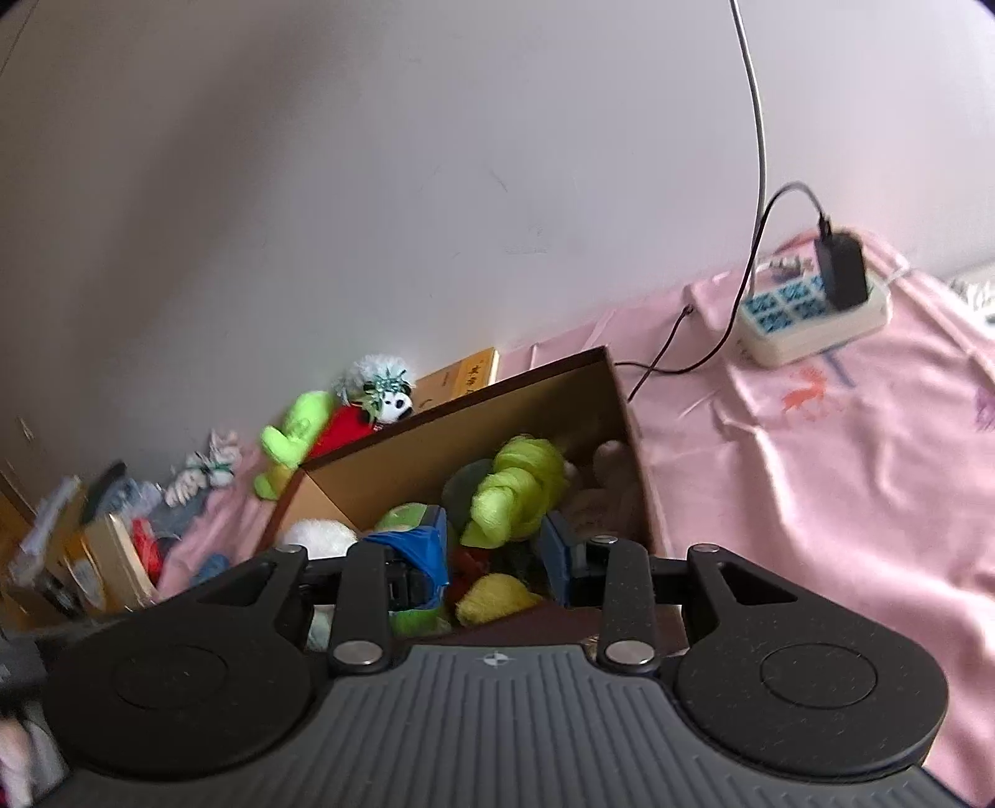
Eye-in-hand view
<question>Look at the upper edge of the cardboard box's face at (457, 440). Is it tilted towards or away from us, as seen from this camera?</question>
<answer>towards</answer>
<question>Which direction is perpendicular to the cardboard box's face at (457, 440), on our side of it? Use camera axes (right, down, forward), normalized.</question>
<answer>[-0.07, 0.52, -0.85]</answer>
